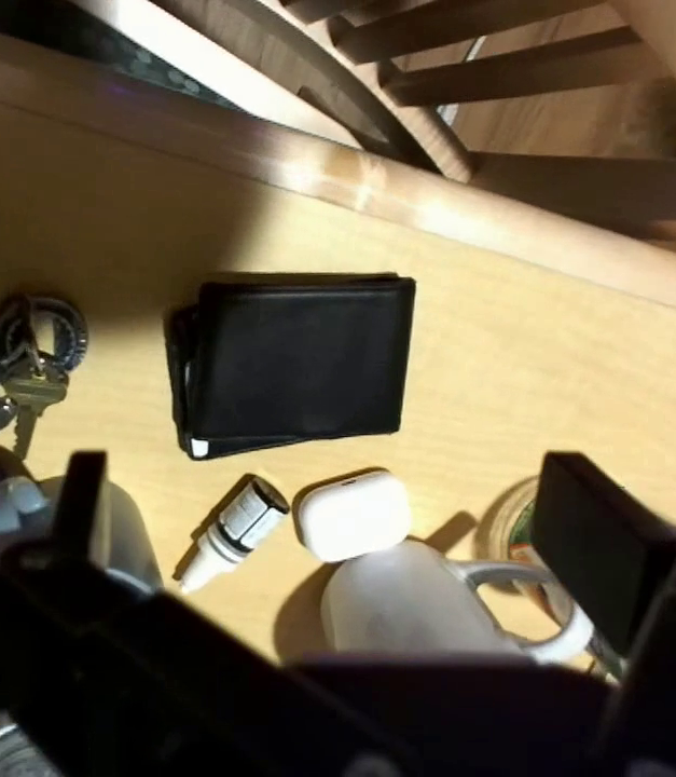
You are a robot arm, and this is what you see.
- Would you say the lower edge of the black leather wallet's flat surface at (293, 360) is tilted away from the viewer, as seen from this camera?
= yep
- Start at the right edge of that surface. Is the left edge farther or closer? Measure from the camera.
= closer
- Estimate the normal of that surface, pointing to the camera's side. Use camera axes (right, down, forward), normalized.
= (0.33, 0.39, -0.86)
